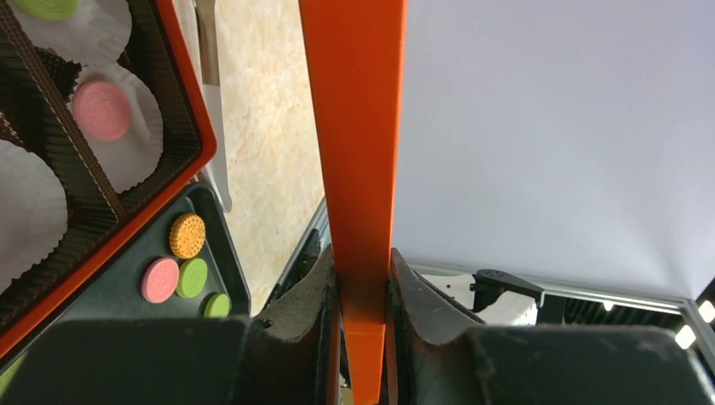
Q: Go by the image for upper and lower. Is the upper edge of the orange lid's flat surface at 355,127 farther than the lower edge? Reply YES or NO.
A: NO
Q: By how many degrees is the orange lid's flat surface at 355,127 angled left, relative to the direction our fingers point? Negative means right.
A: 3
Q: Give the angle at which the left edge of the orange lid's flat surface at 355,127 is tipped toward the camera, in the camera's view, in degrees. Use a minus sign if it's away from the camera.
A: -5
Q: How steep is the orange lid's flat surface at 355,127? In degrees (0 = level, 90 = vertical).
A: 82 degrees
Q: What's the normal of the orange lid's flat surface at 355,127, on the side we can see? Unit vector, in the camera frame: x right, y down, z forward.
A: x=-0.06, y=0.71, z=-0.70
